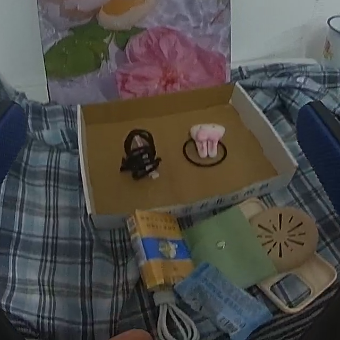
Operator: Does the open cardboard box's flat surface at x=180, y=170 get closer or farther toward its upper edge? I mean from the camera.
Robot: Farther
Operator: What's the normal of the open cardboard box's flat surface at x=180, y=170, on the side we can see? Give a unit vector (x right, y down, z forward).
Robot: (0.04, -0.60, -0.80)
